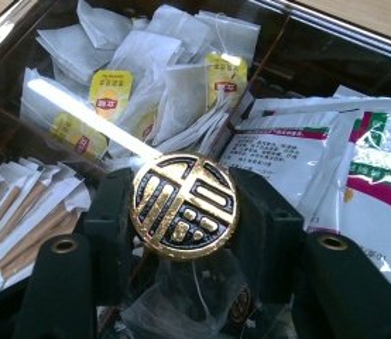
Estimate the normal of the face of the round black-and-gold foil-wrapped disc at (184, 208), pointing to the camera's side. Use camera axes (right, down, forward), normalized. (0.08, -0.35, -0.93)
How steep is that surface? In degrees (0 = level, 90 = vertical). 4 degrees
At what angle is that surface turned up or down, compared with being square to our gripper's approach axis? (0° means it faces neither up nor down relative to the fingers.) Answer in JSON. {"direction": "up", "degrees": 39}
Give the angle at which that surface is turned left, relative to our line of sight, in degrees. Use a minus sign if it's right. -3
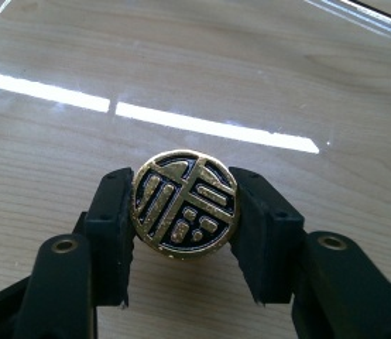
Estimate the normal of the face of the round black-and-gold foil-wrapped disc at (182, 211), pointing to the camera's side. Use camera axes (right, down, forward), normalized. (0.07, -0.23, -0.97)
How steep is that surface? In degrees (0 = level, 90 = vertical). 7 degrees
